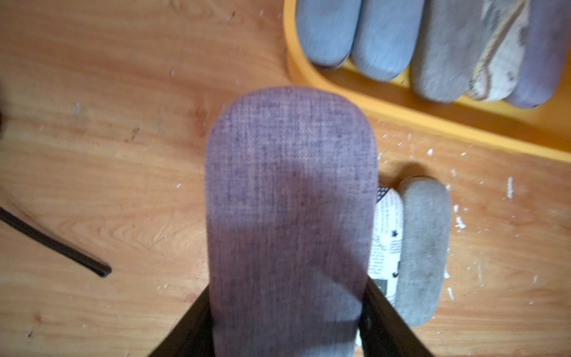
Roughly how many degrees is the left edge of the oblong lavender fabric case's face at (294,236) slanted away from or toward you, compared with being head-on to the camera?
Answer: toward me by 11°
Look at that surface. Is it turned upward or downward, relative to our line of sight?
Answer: downward
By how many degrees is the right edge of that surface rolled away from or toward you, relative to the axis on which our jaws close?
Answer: away from me by 8°
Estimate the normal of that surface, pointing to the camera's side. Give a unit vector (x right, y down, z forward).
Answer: [0.13, 0.21, -0.97]
